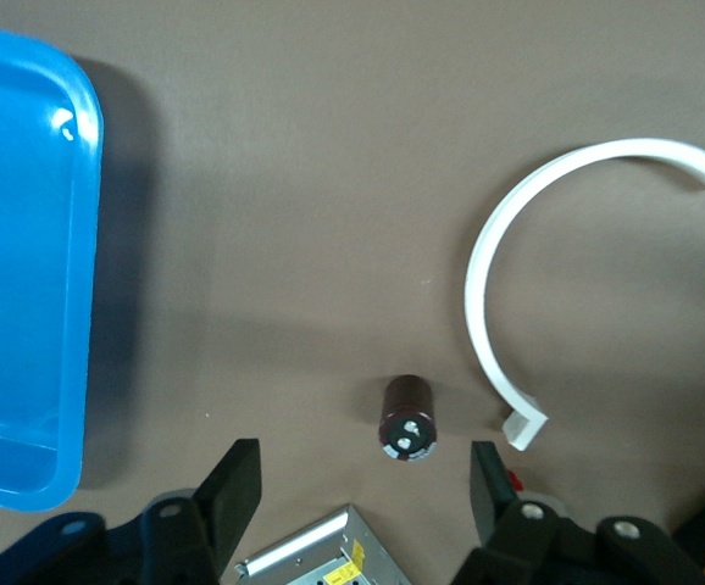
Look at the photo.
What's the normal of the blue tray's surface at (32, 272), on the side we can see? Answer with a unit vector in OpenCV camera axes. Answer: [-0.14, 0.22, -0.97]
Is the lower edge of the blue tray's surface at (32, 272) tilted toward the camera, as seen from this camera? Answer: No
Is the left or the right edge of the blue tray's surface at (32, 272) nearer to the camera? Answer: The right edge
